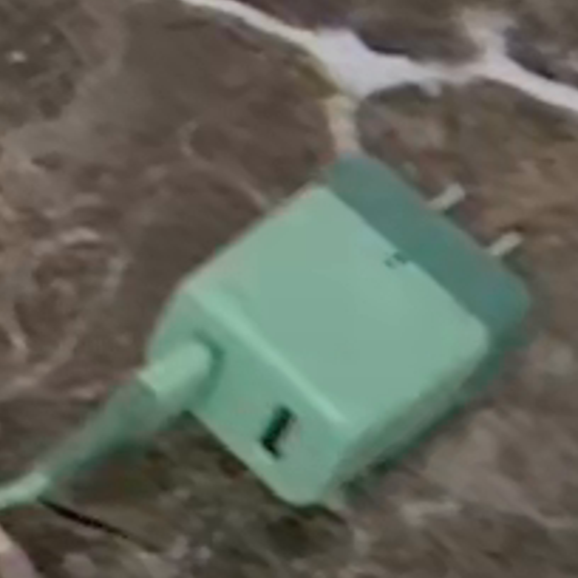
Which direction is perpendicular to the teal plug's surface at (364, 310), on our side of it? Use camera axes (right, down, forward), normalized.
(0.30, -0.55, -0.78)

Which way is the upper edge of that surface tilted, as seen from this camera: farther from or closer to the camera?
farther

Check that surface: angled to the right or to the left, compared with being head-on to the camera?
right

